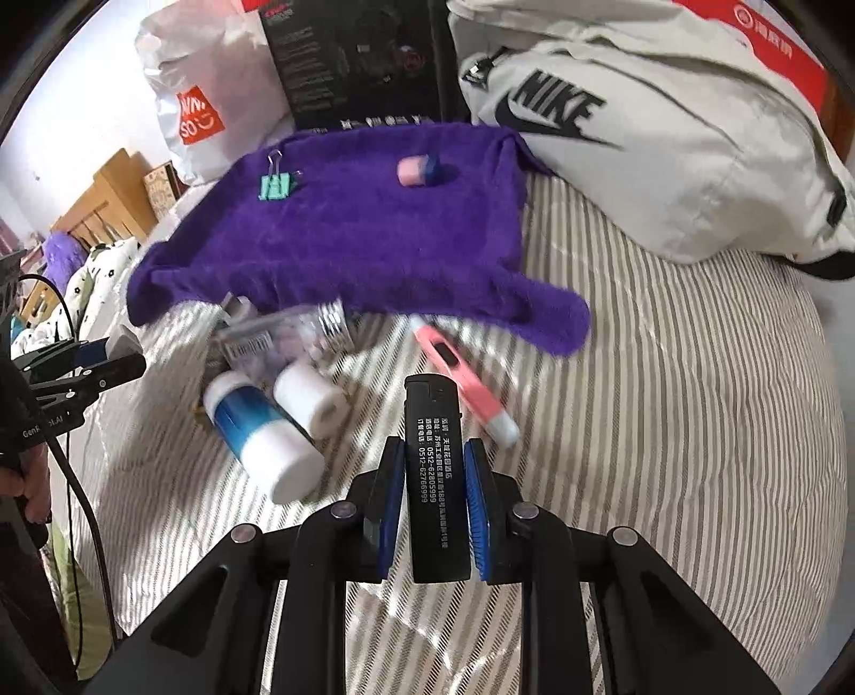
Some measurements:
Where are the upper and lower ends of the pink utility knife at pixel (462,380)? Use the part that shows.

(411,316) and (514,444)

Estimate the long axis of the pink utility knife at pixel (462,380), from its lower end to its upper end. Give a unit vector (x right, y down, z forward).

[-0.54, -0.68, 0.49]

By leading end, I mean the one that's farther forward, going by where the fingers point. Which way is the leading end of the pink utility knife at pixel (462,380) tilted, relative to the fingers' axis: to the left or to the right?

left

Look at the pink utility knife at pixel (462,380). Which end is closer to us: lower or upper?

lower

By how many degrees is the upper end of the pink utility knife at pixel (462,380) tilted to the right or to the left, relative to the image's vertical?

39° left

